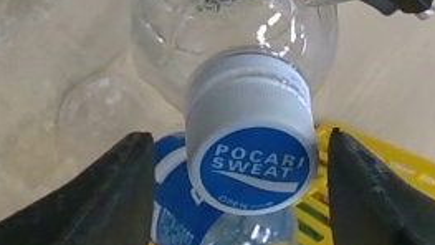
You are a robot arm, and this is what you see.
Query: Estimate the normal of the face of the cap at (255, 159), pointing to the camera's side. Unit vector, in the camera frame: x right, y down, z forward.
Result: (0.07, 0.52, -0.85)
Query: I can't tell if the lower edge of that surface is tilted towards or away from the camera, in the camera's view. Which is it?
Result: Away.
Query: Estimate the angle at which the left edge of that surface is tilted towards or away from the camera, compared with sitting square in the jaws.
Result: Towards by 6°.
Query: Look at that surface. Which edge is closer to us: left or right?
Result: Left.
